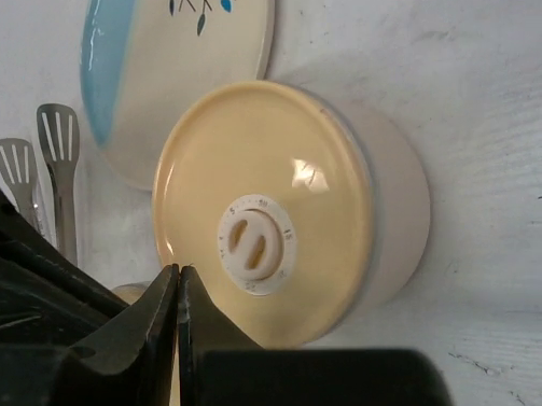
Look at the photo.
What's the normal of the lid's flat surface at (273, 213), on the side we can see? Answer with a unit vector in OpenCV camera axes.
(-0.63, 0.05, -0.77)
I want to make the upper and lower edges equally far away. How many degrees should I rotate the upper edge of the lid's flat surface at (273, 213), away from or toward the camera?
Turn it away from the camera by 5°.
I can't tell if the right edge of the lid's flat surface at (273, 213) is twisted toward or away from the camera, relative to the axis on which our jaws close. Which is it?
Toward the camera.
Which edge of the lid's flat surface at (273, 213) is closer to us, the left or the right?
The right edge.
